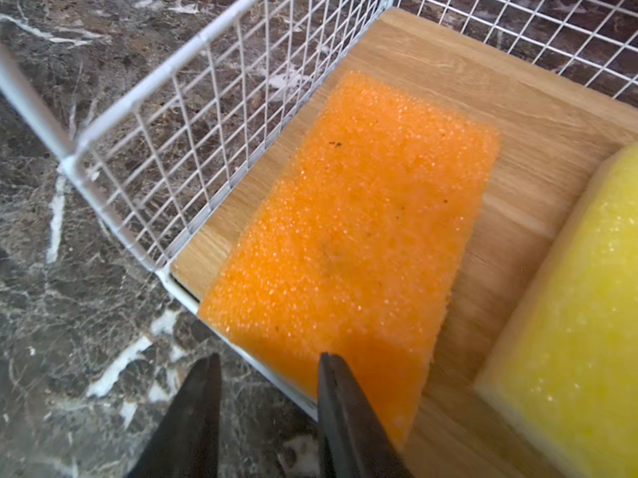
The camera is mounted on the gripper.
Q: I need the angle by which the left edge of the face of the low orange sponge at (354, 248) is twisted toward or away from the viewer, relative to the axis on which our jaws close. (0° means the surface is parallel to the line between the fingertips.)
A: 2 deg away from the viewer.
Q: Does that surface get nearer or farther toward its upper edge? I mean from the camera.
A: Farther.
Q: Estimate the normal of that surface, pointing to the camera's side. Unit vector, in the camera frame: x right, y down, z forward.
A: x=0.11, y=-0.36, z=-0.93
